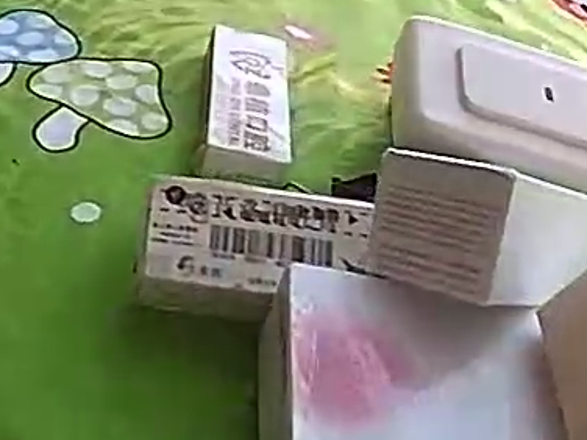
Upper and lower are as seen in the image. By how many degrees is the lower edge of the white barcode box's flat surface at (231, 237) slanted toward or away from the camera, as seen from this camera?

22° toward

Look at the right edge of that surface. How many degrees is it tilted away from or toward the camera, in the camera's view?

10° away

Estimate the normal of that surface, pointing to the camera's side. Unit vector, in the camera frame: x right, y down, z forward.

x=0.23, y=-0.38, z=-0.90

